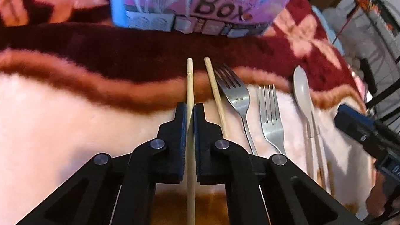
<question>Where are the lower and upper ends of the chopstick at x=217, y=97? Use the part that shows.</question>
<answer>x=226, y=137 and x=206, y=56</answer>
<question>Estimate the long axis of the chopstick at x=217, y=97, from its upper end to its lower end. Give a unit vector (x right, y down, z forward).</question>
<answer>(0.20, 0.96, -0.21)</answer>
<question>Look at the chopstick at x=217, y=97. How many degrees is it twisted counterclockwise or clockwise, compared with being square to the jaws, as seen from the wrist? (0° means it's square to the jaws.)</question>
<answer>15° counterclockwise</answer>
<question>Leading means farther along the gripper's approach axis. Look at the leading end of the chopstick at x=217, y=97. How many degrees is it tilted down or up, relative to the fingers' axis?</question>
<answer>45° up</answer>
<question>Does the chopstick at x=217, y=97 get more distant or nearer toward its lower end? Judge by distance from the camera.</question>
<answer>nearer</answer>
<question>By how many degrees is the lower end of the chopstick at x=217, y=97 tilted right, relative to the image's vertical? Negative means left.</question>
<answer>14</answer>
